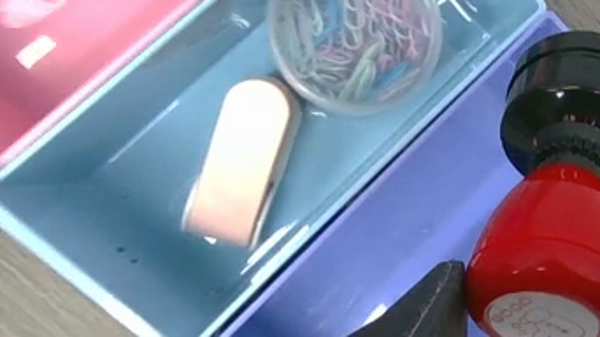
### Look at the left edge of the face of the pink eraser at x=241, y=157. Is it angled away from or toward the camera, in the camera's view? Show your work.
Normal (right, down, forward): x=-0.11, y=0.19, z=-0.97
Result: Away from the camera

